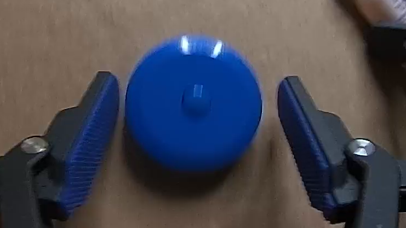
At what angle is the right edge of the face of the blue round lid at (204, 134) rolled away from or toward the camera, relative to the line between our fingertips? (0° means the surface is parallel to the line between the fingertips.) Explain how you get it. Normal (right, down, forward): (0.12, -0.03, -0.99)
Line between the fingertips: (1.00, 0.00, 0.03)
Result: 5 deg away from the camera.
